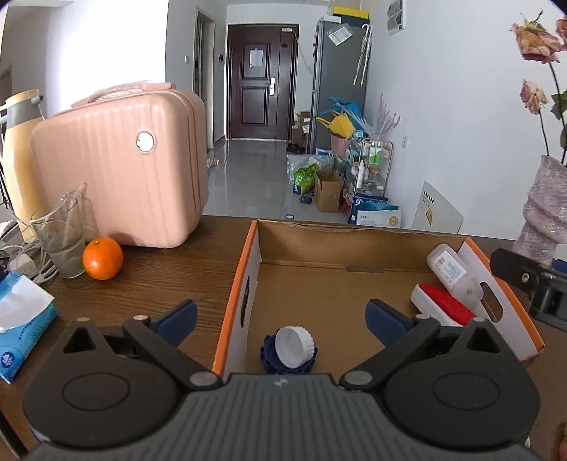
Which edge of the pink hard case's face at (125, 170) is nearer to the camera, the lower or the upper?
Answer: upper
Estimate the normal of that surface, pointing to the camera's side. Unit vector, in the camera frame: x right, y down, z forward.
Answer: x=0.02, y=0.53, z=-0.85
